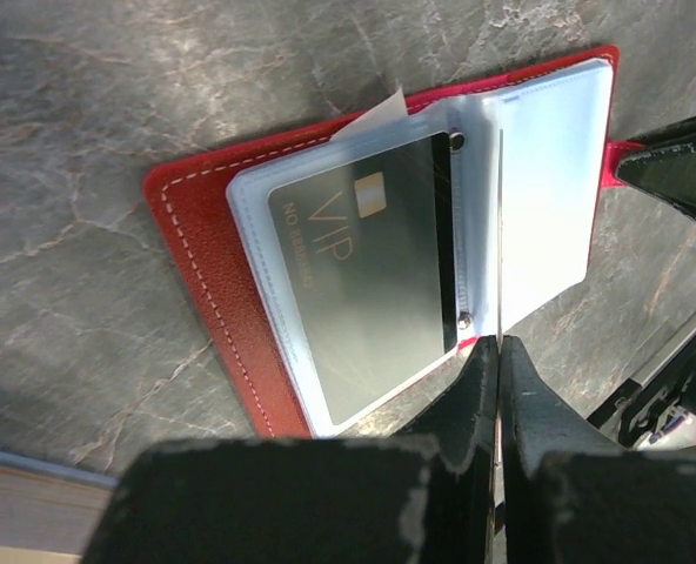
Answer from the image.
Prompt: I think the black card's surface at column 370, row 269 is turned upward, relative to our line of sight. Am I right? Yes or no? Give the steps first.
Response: Normal (right, down, forward): (0.49, 0.44, -0.75)
Result: no

